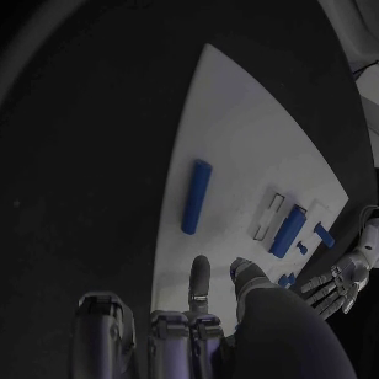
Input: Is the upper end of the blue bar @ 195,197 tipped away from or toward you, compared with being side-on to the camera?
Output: Toward.
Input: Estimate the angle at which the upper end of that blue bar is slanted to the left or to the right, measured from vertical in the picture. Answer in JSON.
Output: {"direction": "right", "degrees": 14}
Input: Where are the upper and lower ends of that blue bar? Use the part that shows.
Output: 205,161 and 187,234
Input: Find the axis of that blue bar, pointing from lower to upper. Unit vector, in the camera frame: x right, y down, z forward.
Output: (0.25, -0.92, -0.31)
